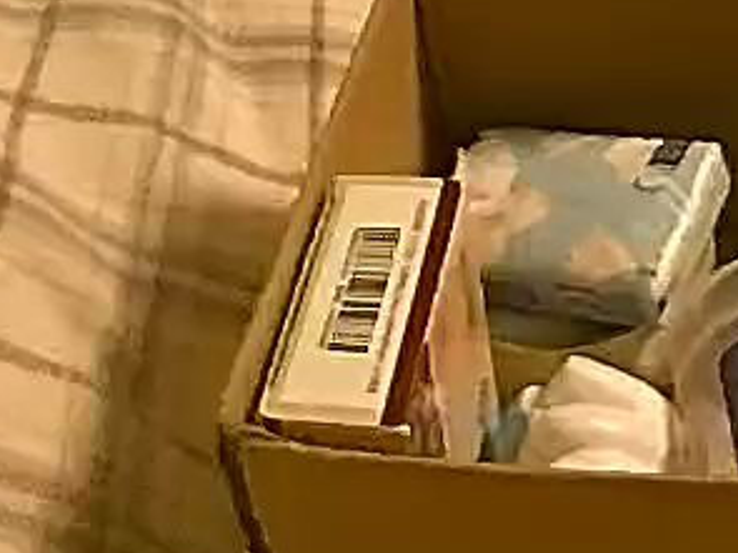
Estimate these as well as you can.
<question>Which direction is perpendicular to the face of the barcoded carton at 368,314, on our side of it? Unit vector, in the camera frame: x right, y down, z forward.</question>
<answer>(-0.12, -0.71, -0.70)</answer>
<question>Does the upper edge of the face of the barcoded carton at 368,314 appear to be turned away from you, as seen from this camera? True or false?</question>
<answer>true</answer>
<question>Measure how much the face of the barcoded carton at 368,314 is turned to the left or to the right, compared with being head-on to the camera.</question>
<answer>9 deg left</answer>
